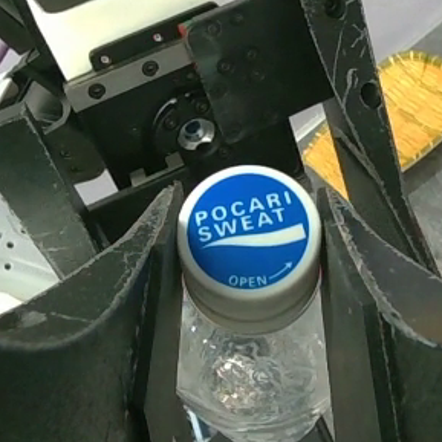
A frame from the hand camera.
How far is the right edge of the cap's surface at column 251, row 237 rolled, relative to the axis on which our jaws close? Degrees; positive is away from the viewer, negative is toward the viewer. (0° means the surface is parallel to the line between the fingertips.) 2
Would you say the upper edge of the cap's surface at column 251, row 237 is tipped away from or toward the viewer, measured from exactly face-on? away
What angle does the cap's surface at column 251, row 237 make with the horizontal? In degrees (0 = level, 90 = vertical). 39 degrees
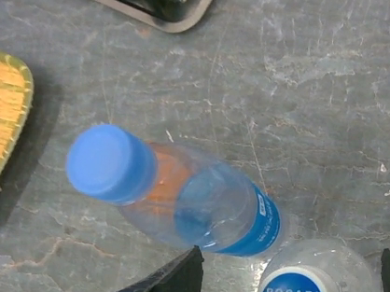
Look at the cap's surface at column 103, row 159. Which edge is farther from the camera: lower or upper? upper
